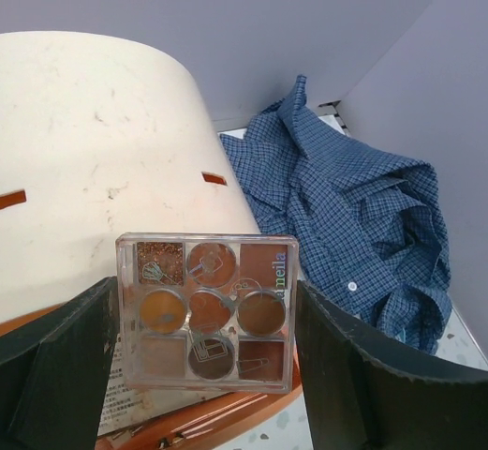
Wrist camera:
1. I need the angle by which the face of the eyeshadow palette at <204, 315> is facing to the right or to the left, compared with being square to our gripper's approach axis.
3 degrees to the left
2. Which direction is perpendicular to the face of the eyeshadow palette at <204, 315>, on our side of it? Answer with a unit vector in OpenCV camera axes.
x=0.03, y=0.05, z=-1.00
